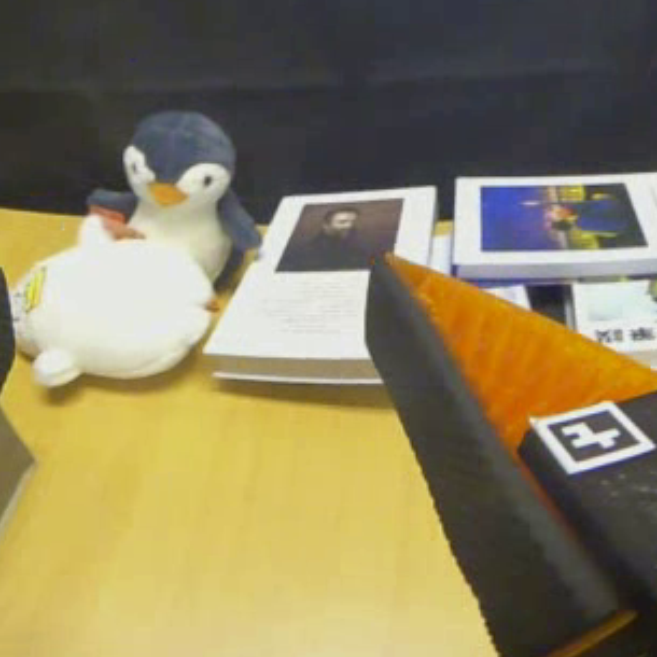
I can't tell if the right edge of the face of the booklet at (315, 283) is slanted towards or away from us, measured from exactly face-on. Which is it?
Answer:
towards us
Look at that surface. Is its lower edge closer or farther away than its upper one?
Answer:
closer
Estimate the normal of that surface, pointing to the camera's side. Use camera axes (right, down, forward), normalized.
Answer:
x=-0.15, y=-0.70, z=-0.70
